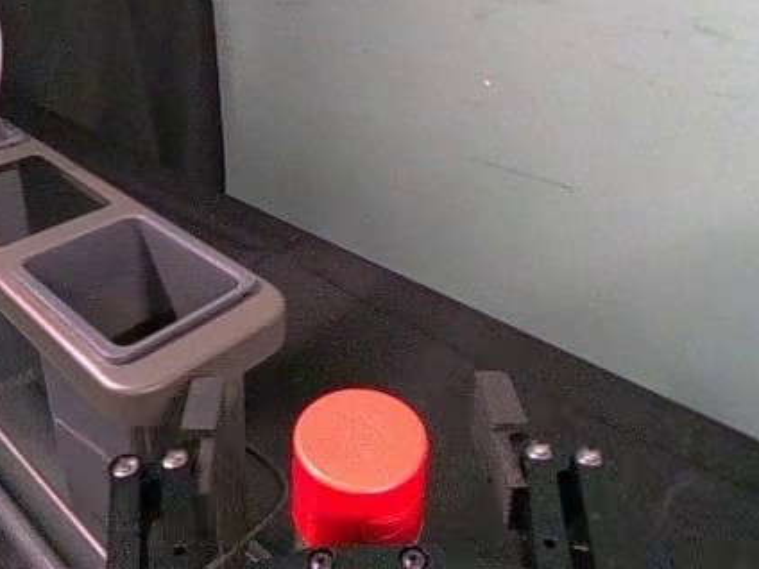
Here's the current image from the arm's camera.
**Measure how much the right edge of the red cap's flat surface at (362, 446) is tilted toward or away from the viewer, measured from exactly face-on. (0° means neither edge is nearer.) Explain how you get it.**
Normal (right, down, forward): (0.06, -0.75, -0.65)
Result: 4° away from the viewer

